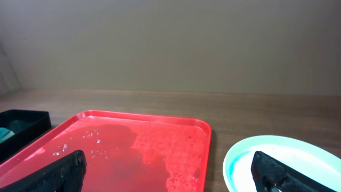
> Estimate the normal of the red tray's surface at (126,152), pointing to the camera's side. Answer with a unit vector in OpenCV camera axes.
x=-0.08, y=-0.91, z=-0.42
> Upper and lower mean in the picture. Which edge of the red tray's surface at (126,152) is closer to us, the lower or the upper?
lower
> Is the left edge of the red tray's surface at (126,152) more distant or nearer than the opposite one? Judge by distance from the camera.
more distant
